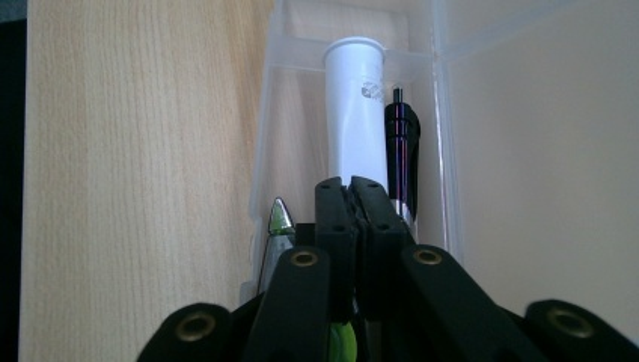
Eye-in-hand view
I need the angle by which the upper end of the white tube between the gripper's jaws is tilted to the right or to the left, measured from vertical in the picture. left by 2 degrees
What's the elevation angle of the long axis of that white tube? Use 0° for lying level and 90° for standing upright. 8 degrees
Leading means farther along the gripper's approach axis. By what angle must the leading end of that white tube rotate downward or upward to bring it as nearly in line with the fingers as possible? turn it down by 64 degrees
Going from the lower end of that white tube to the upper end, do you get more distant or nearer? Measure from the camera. more distant
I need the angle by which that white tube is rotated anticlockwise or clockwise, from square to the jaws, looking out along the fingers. anticlockwise by 2 degrees
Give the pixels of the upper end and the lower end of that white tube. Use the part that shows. 353,37 and 359,190
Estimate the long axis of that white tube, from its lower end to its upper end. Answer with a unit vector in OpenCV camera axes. x=-0.02, y=-0.99, z=0.14
